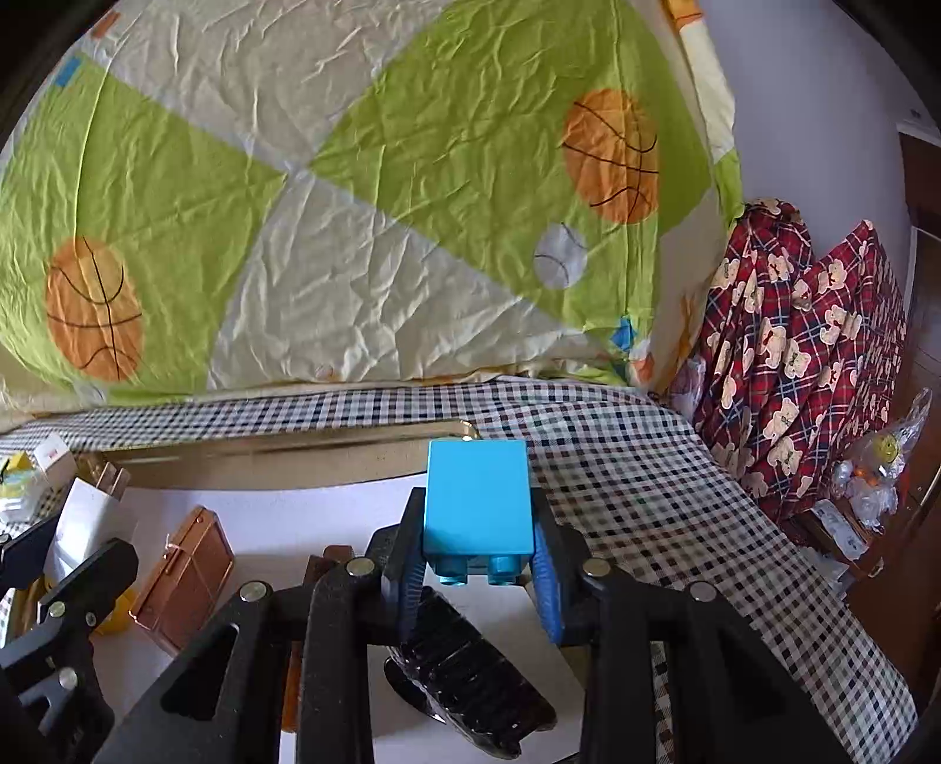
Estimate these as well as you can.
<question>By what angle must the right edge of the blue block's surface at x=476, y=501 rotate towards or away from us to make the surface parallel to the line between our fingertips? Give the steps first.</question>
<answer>Normal (right, down, forward): (-0.04, -0.67, -0.74)
Line between the fingertips: (1.00, 0.00, -0.01)
Result: Turn it 2 degrees away from us.</answer>
